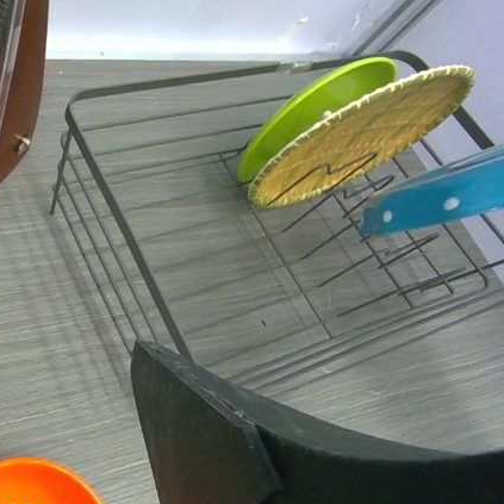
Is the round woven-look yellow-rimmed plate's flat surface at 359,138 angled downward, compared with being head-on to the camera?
Yes.
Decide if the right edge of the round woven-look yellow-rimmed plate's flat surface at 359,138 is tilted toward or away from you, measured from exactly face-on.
Away.
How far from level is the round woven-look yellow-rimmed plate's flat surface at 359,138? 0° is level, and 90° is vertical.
89 degrees.
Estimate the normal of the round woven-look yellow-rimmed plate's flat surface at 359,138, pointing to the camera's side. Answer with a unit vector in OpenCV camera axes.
x=0.45, y=0.86, z=-0.24
